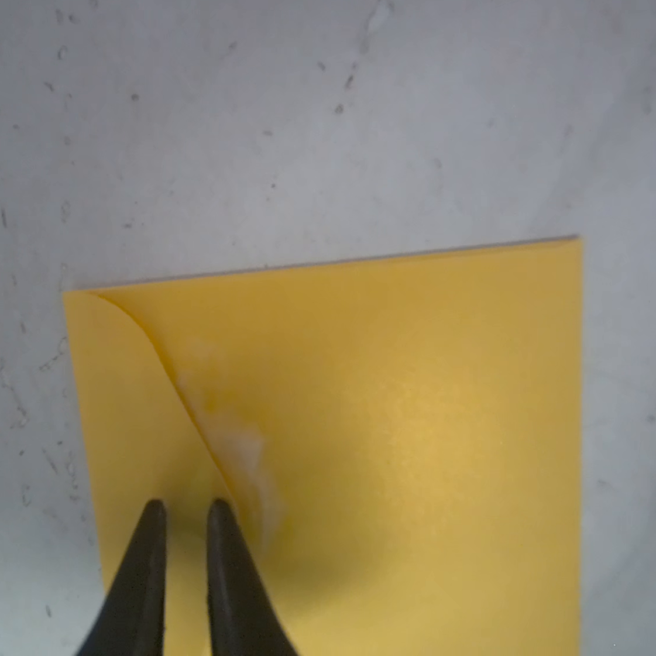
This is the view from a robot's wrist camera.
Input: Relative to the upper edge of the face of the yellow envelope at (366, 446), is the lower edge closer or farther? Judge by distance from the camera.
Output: Farther.
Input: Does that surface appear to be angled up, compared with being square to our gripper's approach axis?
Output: Yes.
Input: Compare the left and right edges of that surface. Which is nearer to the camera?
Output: The left edge.
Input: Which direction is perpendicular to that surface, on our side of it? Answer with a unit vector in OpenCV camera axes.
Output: [0.19, 0.21, -0.96]
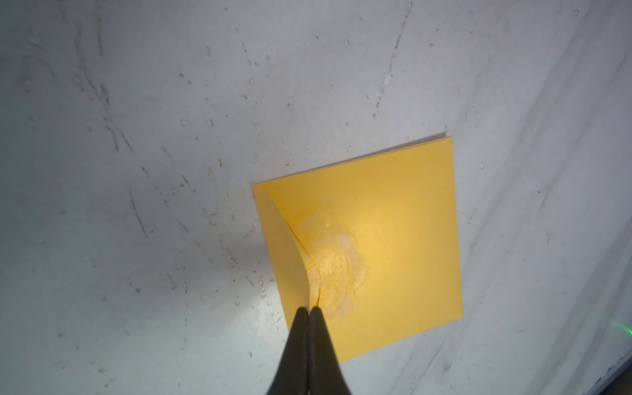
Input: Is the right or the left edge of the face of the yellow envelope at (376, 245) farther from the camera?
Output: The right edge.
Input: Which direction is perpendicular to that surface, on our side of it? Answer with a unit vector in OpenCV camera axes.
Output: [0.22, 0.18, -0.96]
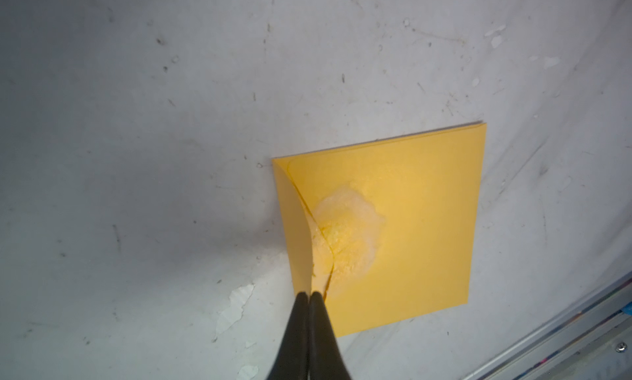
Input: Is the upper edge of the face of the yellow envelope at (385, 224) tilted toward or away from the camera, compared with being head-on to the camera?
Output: Toward the camera.
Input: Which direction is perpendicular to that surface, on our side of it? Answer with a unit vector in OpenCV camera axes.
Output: [0.22, 0.32, -0.92]
